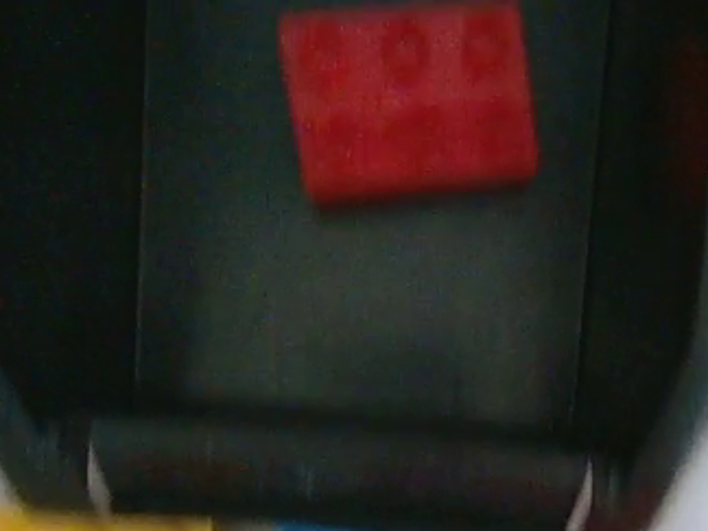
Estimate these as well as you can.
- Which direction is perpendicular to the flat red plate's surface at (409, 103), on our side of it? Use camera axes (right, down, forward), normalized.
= [-0.05, -0.11, -0.99]
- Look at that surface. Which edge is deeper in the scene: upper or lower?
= the upper edge
